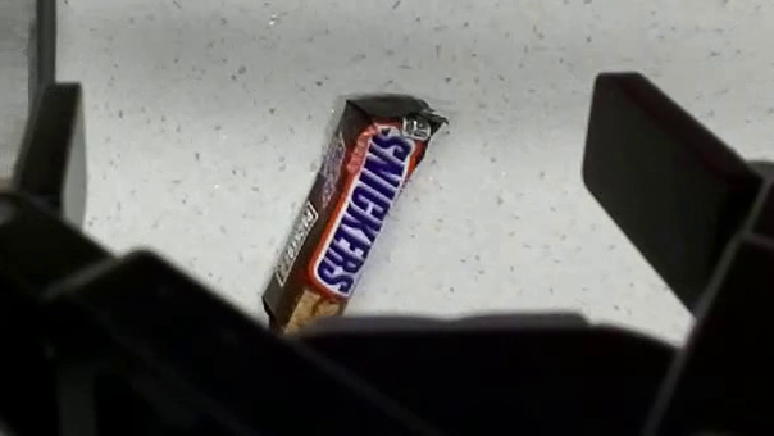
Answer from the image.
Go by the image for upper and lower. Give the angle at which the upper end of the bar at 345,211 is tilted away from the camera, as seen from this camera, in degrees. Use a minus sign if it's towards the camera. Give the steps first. Ends: upper 404,91; lower 283,334
Axis, lower to upper (right, down, forward): [0.42, -0.80, -0.43]
Result: -27
